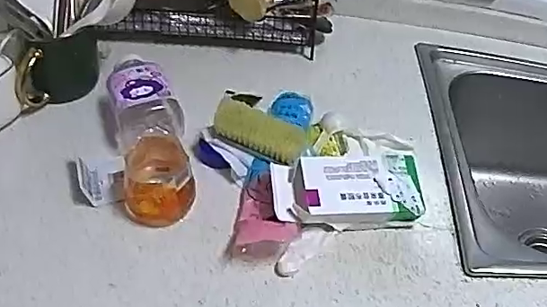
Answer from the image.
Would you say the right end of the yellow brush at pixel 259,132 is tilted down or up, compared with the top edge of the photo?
Down

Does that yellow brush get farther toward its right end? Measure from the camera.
No

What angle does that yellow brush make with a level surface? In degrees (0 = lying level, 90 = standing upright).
6 degrees

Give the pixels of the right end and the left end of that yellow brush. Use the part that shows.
304,151 and 214,113

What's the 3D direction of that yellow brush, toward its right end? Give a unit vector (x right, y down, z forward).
(0.90, 0.38, -0.22)

